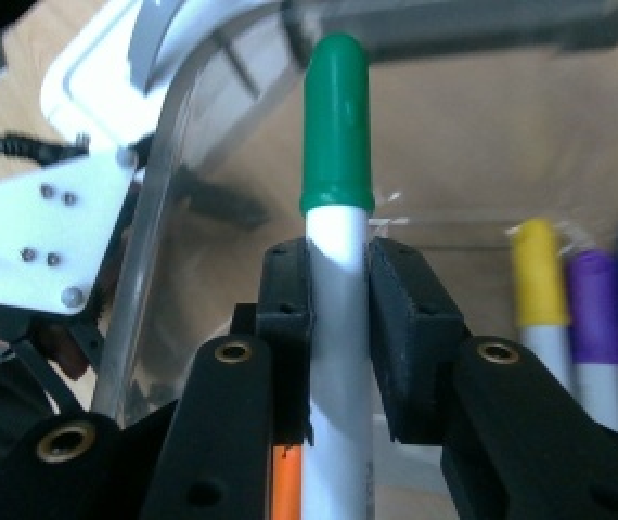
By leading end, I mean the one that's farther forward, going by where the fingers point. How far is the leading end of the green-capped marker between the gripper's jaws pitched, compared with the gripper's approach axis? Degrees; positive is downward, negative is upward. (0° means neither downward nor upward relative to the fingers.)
-62
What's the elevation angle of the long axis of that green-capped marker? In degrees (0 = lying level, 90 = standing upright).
6 degrees
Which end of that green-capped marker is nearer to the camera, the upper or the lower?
lower
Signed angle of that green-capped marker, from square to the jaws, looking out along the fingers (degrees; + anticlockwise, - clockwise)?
-4
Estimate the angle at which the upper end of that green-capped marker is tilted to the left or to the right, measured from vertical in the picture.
right by 3 degrees
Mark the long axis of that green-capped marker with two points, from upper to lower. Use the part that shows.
x=344, y=33 and x=335, y=213
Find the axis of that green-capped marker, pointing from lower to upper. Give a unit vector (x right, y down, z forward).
(0.06, -0.98, 0.18)
